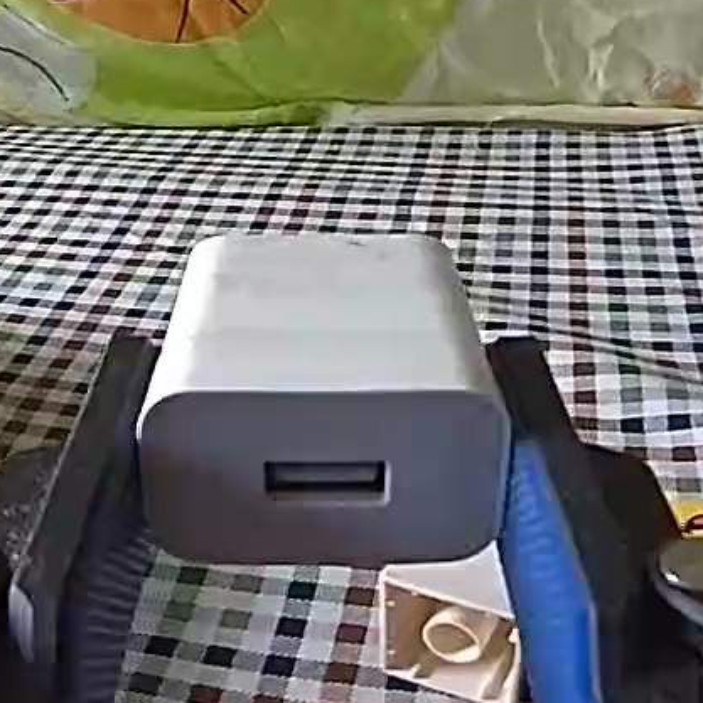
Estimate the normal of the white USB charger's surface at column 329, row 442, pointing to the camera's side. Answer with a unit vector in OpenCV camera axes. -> [0.02, 0.34, -0.94]
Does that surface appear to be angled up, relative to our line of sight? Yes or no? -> No.
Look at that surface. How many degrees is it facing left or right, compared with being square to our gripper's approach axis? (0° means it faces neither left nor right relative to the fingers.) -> 1° left.
